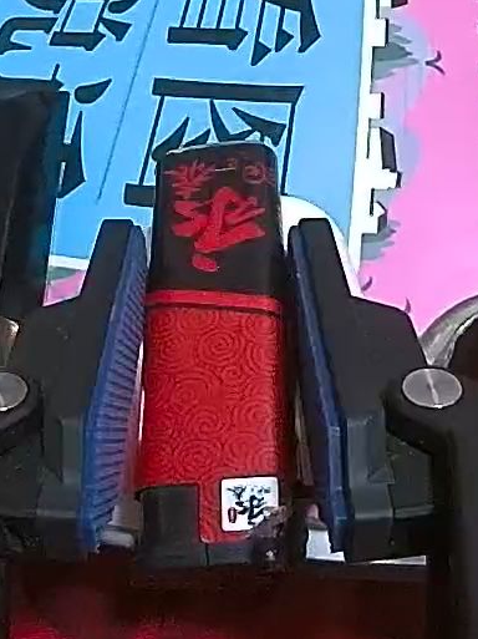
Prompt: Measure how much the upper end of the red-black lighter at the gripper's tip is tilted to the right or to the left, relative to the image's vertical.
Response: to the right by 1 degree

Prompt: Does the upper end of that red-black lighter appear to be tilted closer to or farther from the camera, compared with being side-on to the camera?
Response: farther from the camera

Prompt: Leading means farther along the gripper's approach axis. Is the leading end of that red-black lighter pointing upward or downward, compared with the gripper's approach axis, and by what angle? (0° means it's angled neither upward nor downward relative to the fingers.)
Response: upward by 29 degrees

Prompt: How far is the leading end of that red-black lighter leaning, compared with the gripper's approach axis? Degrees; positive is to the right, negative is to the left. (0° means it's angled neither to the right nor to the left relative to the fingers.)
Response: 0

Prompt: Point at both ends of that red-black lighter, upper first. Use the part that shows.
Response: (219, 142) and (214, 564)

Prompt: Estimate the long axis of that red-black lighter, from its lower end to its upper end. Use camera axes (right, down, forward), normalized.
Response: x=-0.01, y=-0.90, z=0.44

